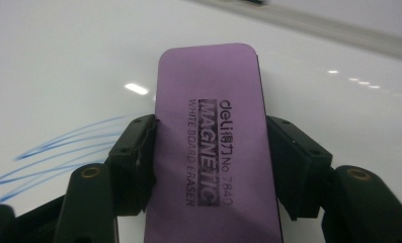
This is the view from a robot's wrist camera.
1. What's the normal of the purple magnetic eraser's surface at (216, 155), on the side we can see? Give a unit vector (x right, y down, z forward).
(-0.07, -0.33, -0.94)
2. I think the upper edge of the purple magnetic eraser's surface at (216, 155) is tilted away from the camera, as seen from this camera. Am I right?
Yes.
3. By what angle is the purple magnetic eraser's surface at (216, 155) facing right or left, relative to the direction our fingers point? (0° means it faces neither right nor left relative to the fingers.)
10 deg left.
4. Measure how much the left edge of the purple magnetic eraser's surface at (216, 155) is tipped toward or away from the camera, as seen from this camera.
0 deg.
